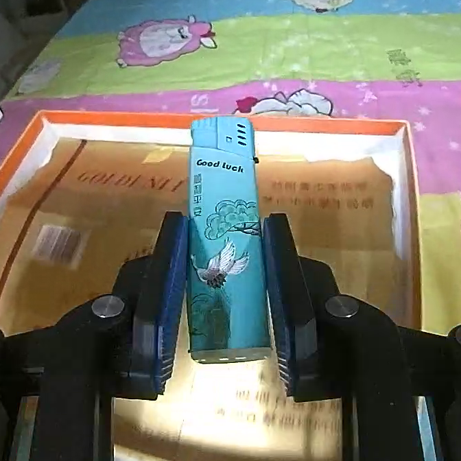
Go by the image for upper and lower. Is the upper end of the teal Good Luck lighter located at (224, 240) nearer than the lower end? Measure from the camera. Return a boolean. False
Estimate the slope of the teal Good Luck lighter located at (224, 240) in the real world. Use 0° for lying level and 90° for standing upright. 10 degrees
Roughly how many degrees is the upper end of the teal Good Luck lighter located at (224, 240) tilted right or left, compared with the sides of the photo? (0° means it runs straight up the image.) Left by 3 degrees
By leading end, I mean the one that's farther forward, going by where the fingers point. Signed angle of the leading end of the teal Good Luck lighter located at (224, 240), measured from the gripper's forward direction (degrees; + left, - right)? 4
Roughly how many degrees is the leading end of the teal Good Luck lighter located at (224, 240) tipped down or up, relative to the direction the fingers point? Up by 36 degrees
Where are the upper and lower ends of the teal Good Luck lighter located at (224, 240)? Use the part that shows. (217, 116) and (231, 362)
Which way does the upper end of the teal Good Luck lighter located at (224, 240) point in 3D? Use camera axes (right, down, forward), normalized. [-0.06, -0.91, 0.41]
